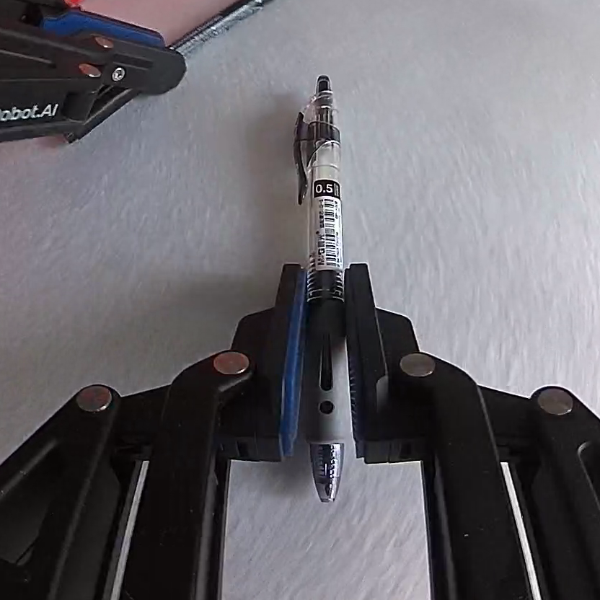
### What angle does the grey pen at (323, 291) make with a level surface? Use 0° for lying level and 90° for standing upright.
2°

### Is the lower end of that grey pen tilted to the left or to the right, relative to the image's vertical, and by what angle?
right by 2°

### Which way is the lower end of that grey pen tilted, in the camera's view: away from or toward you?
toward

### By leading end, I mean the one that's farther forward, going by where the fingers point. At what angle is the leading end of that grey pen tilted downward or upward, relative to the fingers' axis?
up by 42°

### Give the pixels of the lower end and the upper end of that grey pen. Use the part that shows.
(330, 502) and (317, 76)

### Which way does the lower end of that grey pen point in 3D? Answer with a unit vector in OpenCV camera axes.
[0.01, 0.96, -0.27]

